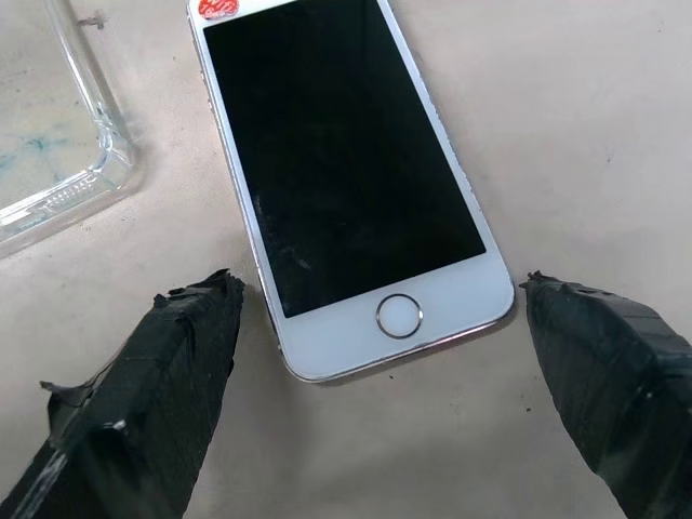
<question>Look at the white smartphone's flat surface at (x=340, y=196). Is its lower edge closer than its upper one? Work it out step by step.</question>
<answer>Normal (right, down, forward): [-0.02, -0.30, -0.95]
Result: Yes</answer>
